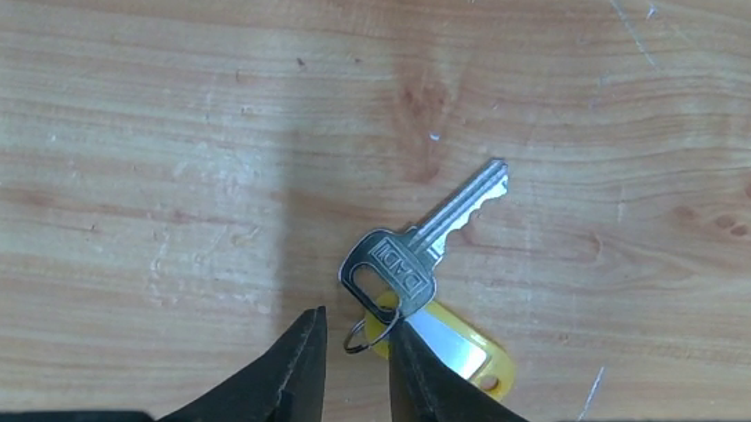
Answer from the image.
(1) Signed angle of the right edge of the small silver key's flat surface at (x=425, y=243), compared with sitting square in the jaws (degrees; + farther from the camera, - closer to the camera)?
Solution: 0
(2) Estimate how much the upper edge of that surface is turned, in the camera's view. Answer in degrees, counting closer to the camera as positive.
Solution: 11
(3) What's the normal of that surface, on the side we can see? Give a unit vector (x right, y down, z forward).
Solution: (0.03, 0.14, -0.99)
